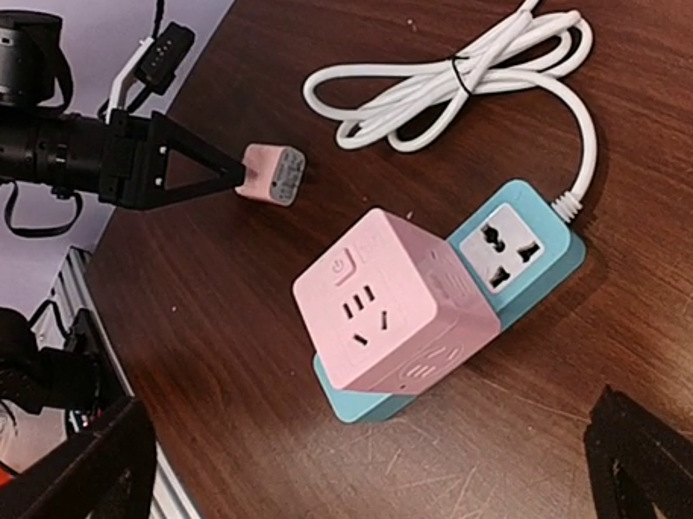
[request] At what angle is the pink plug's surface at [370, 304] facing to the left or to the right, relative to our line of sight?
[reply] Left by 37 degrees.
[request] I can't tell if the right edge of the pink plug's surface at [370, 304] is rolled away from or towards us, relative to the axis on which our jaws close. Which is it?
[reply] Towards.
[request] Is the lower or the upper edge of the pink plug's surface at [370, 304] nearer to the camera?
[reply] Lower.
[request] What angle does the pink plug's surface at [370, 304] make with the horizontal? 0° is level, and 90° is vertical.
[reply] 2 degrees.
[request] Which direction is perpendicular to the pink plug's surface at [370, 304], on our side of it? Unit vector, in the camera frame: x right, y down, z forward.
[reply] [-0.62, -0.23, -0.75]
